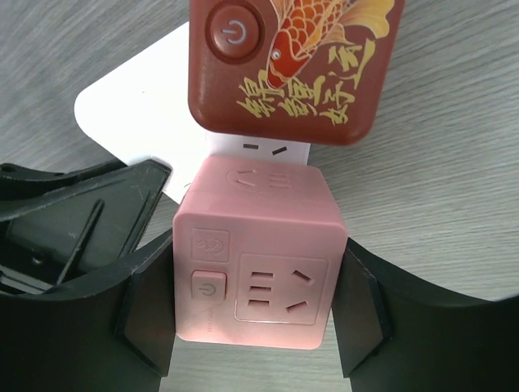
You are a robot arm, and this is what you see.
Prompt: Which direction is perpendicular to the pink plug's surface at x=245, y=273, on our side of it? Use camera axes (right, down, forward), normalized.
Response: (0.01, 0.34, -0.94)

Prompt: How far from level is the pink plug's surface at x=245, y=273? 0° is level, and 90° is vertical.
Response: 26 degrees

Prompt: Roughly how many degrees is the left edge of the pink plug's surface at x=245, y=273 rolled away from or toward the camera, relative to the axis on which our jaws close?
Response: 1 degree toward

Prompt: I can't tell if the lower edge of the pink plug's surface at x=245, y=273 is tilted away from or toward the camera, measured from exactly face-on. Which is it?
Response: Away

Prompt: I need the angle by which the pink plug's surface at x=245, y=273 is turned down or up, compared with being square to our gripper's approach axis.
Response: 30 degrees up

